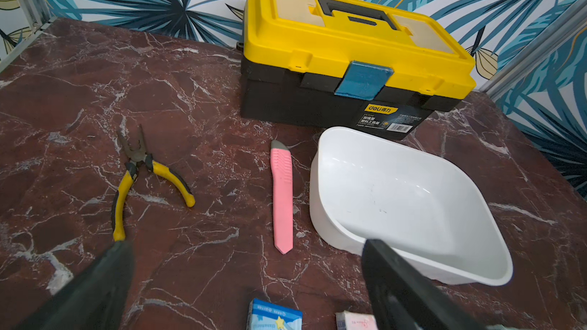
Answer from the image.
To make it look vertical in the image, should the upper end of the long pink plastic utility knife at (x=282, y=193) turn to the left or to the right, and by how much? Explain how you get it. Ends: upper (x=280, y=140); lower (x=284, y=253)
Result: turn it right by 2 degrees
